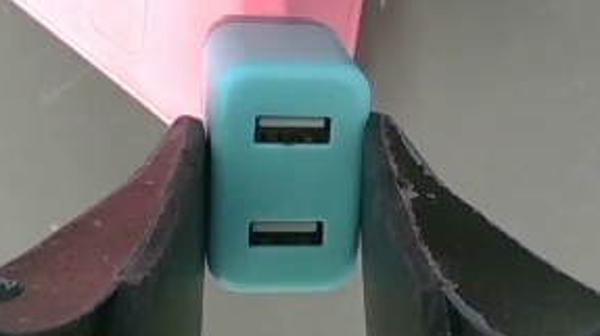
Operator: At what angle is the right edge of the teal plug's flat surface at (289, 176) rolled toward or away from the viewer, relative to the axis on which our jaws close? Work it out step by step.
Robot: Normal (right, down, forward): [0.06, 0.37, -0.93]
Line between the fingertips: [1.00, 0.01, 0.00]
Result: Away by 3°.
